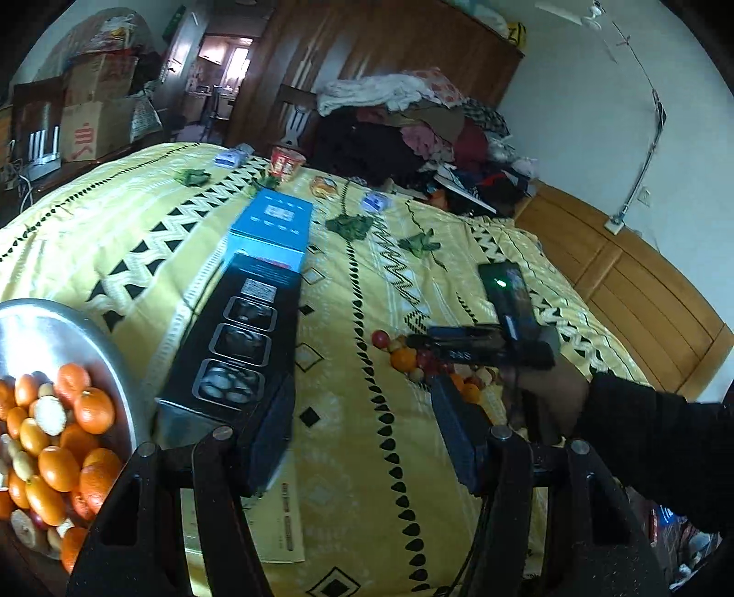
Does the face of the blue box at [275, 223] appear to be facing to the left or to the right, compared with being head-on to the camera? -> Right
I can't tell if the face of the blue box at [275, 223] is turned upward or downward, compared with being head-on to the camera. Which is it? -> Up
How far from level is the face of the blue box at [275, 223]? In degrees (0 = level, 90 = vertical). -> 1 deg
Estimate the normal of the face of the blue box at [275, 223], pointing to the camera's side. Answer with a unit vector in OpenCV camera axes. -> x=0.41, y=-0.77, z=-0.49
